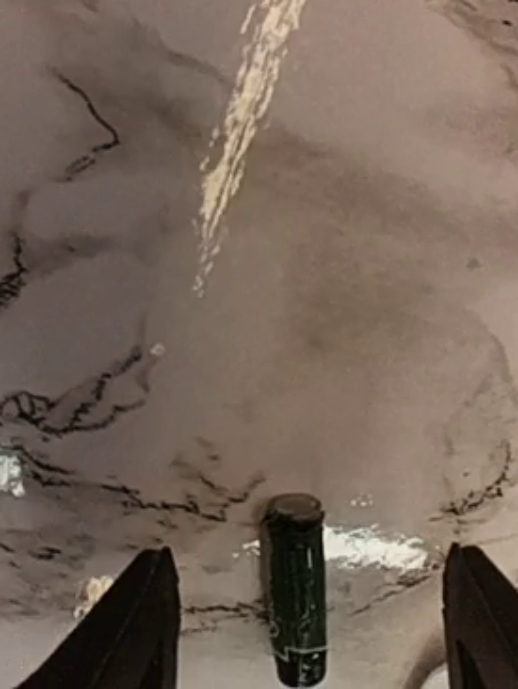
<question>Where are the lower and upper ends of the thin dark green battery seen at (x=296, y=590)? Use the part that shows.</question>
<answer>(x=304, y=687) and (x=288, y=494)</answer>
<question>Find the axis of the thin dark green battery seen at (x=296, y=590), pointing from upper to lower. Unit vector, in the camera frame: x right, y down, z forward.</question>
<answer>[0.07, 0.98, 0.16]</answer>
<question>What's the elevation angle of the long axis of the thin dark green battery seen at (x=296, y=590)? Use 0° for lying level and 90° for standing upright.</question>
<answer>5°</answer>
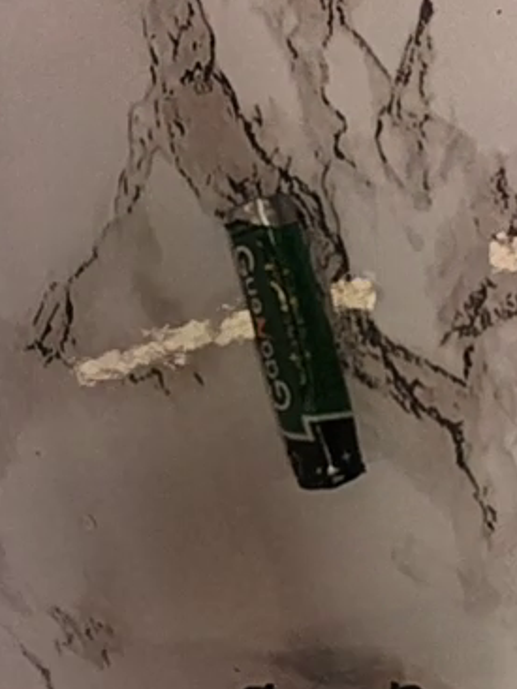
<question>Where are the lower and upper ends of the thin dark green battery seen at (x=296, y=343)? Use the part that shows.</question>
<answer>(x=335, y=487) and (x=258, y=198)</answer>
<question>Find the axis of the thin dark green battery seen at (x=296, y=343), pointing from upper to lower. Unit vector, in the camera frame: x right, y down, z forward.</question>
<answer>[0.26, 0.96, 0.06]</answer>
